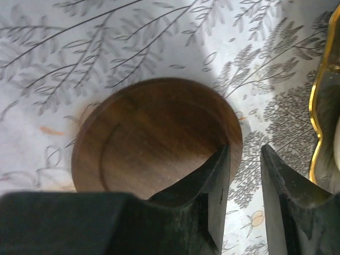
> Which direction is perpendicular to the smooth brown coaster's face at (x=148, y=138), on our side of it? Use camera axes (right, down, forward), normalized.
(0.20, 0.34, -0.92)
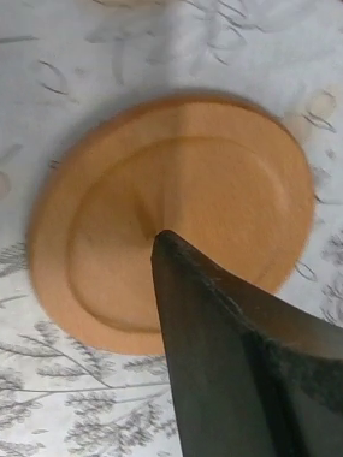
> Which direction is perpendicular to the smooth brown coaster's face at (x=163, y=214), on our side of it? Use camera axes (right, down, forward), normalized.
(0.34, 0.52, -0.79)
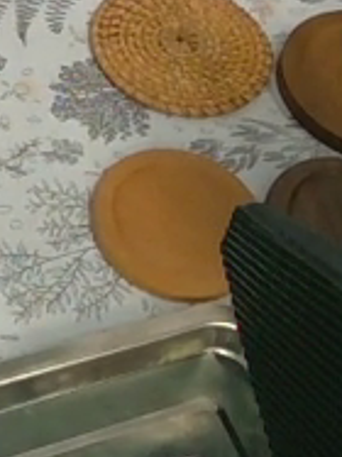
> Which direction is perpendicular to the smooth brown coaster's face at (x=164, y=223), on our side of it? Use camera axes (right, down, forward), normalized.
(0.23, -0.53, -0.82)
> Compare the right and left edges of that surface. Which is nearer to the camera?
left
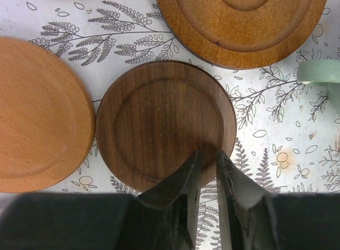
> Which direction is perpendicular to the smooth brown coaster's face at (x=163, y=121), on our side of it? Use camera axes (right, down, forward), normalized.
(-0.01, 0.20, -0.98)
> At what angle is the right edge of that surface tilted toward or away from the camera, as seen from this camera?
2 deg toward
